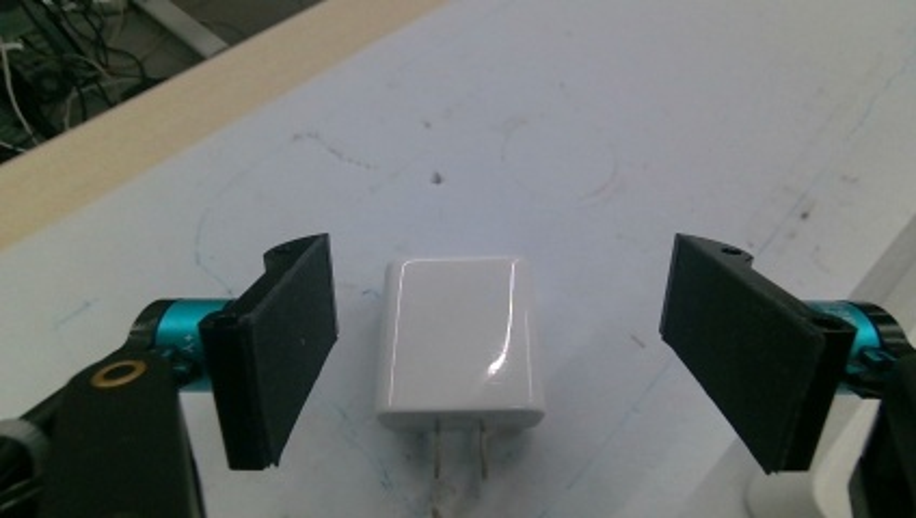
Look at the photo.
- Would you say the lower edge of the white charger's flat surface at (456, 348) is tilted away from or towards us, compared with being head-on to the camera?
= Towards.
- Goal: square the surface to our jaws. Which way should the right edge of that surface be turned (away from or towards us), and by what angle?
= 0 degrees.
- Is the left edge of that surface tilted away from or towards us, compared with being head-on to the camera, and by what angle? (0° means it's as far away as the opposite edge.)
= 0 degrees.
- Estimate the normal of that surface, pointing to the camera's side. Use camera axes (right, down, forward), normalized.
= x=0.00, y=-0.52, z=-0.86
